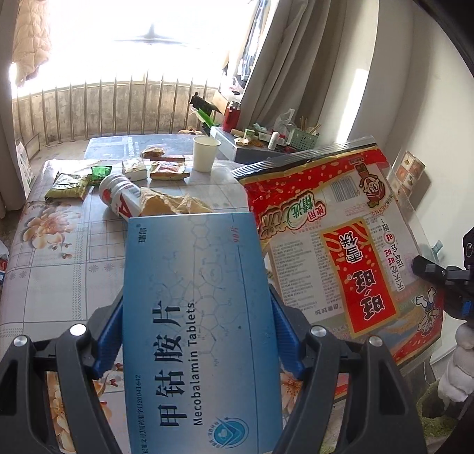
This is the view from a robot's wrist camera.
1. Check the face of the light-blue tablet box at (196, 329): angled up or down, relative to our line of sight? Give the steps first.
Normal (right, down, forward): [0.20, -0.59, -0.79]
Result: Up.
